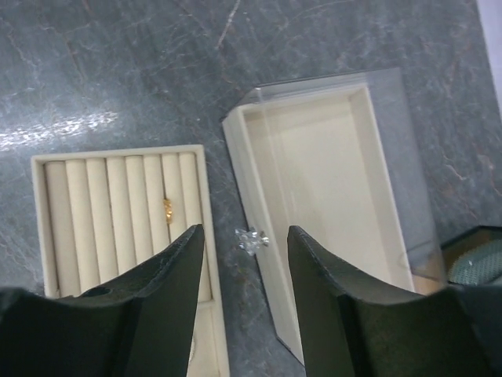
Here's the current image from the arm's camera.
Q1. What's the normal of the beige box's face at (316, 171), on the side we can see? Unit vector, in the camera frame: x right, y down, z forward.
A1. x=0.32, y=-0.02, z=-0.95

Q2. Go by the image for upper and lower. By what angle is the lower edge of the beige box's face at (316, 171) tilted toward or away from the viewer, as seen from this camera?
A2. 5° toward

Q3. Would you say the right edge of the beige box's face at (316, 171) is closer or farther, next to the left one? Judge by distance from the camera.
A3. Farther

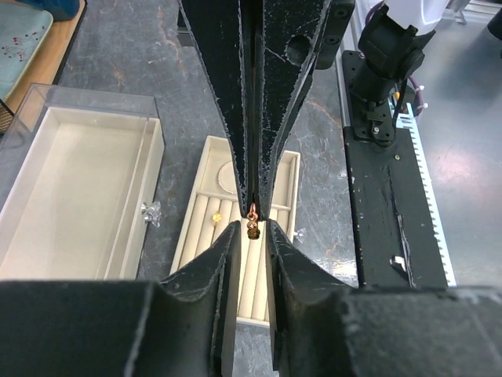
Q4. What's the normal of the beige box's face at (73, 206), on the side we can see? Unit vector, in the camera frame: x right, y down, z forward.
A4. x=0.12, y=-0.43, z=-0.89

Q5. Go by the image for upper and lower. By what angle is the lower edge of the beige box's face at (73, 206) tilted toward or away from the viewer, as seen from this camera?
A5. 24° toward

